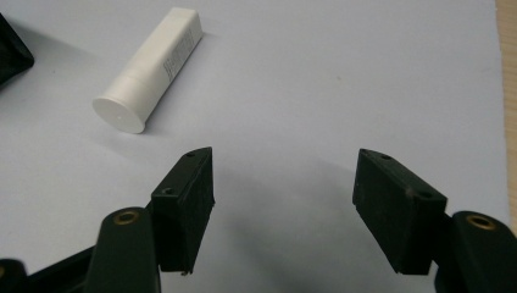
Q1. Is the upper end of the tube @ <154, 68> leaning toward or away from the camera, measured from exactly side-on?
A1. Away from the camera.

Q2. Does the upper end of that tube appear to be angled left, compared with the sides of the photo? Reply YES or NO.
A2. NO

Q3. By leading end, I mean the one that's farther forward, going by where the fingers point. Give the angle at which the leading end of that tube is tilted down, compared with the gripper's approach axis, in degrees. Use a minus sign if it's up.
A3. -39

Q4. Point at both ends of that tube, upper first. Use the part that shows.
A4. <195, 10> and <113, 126>

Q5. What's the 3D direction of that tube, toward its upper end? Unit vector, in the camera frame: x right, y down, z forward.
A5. [0.25, -0.81, 0.53]

